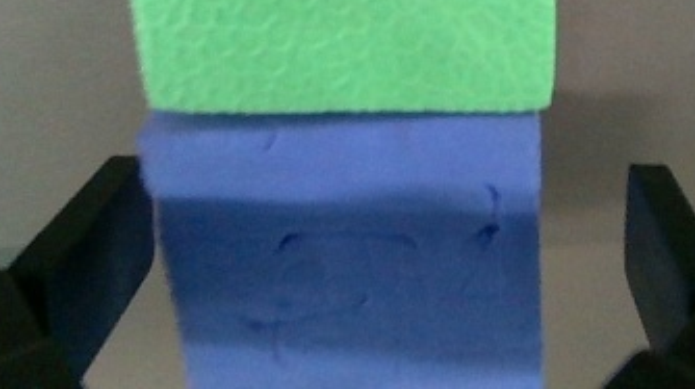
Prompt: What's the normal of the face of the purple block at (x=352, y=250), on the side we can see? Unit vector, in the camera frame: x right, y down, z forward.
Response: (-0.14, 0.58, -0.80)

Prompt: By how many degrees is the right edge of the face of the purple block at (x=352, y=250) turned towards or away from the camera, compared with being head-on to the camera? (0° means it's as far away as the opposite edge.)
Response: 10° towards

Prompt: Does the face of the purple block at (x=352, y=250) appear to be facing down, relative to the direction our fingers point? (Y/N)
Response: Y

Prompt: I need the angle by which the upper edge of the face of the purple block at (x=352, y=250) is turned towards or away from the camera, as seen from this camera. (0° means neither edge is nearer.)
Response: 40° towards

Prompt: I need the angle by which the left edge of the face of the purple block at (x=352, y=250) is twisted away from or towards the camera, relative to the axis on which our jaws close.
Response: 2° away

